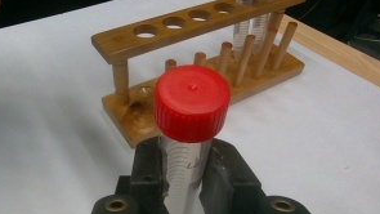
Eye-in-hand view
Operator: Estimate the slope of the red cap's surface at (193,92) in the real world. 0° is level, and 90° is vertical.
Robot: 6 deg
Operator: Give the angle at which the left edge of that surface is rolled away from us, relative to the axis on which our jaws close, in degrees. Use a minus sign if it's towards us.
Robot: 2
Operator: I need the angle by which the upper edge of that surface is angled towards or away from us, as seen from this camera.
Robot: 46 deg away
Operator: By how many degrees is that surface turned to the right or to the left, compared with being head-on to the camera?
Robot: 6 deg right
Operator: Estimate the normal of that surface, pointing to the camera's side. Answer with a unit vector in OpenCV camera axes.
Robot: [0.07, -0.68, -0.73]
